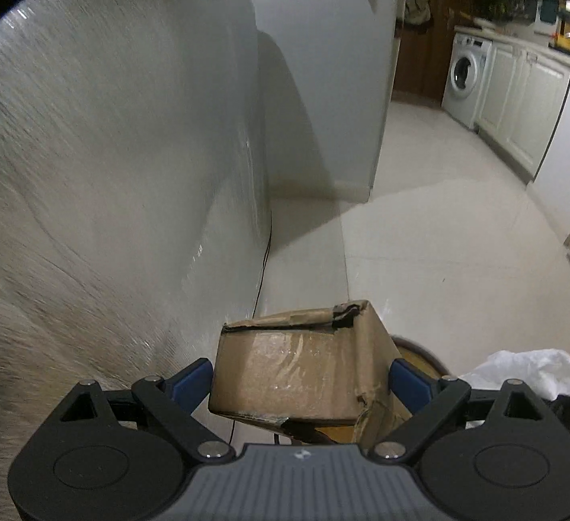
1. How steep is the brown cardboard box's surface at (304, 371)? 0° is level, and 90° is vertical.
19 degrees
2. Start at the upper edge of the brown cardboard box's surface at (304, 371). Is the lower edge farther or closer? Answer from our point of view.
Closer
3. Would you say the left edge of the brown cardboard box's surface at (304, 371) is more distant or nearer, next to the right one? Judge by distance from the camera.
More distant
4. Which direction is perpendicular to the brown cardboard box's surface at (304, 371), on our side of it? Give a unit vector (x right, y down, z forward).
[-0.32, -0.59, -0.74]
